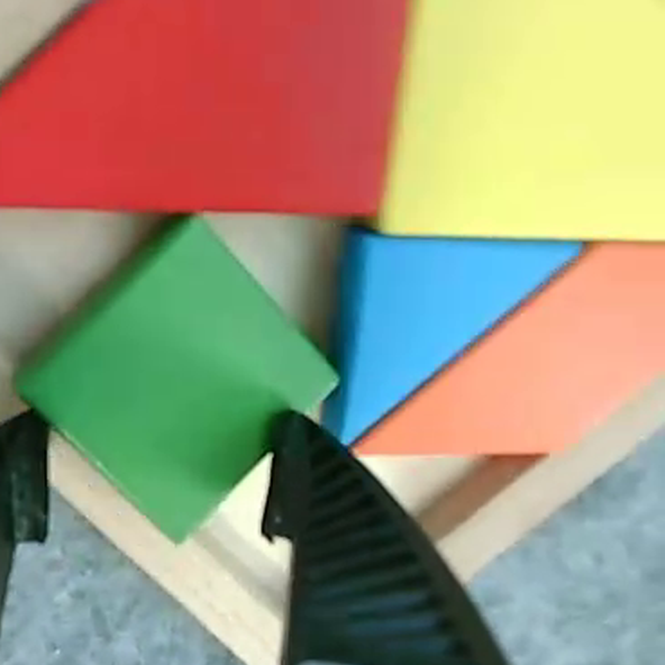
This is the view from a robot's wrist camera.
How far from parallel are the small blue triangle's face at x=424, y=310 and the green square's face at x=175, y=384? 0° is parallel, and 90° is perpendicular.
2 degrees
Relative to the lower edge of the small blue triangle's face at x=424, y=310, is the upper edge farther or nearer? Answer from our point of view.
nearer
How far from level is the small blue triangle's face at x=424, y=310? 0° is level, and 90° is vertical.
1 degree
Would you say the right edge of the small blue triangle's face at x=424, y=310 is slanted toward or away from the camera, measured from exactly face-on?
away
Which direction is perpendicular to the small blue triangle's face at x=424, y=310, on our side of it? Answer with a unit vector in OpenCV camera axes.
x=0.33, y=0.33, z=-0.88
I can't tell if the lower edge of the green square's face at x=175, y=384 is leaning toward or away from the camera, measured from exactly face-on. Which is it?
away
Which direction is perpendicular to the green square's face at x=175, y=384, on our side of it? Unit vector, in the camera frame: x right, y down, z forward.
x=0.35, y=0.30, z=-0.89
